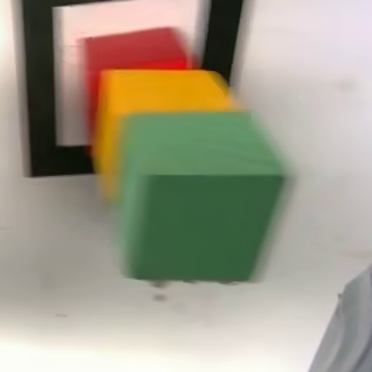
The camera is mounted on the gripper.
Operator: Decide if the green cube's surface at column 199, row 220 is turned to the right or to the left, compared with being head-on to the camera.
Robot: right
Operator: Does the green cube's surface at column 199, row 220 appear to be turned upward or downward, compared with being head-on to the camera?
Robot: down
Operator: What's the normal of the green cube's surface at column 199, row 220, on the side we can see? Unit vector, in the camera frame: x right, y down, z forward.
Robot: x=0.19, y=0.53, z=-0.83
